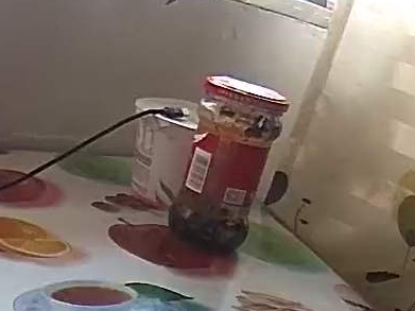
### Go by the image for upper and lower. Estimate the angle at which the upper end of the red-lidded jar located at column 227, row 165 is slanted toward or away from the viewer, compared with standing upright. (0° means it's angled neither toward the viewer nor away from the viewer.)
1 degree away

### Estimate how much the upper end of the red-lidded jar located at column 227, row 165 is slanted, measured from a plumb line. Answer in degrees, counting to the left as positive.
-1

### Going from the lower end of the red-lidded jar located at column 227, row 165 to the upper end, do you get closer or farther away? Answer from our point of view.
closer

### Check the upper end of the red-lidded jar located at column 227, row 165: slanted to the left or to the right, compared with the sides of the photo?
right

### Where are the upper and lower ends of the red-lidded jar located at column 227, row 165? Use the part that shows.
column 254, row 83 and column 200, row 248

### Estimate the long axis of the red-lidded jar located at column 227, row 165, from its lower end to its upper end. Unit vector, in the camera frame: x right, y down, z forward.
x=0.29, y=-0.93, z=-0.23

